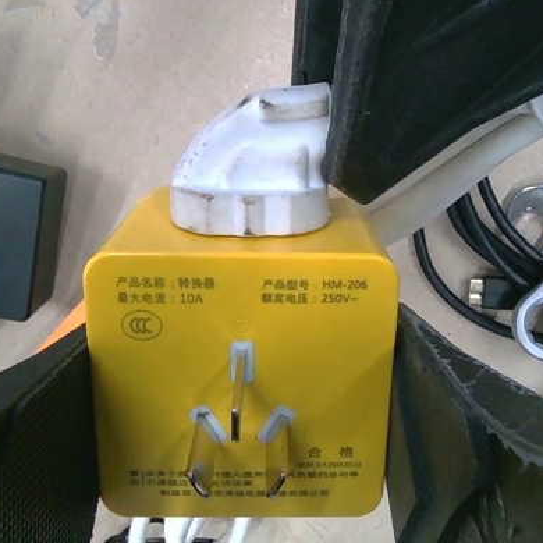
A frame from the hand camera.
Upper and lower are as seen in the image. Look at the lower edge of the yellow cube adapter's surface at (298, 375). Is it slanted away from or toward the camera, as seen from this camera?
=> Away from the camera.
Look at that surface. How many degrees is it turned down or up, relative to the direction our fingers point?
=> 32 deg up.
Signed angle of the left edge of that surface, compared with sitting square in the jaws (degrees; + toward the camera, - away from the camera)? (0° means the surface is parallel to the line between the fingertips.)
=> 2
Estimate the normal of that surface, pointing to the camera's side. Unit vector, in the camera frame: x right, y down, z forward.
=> [0.02, 0.37, -0.93]
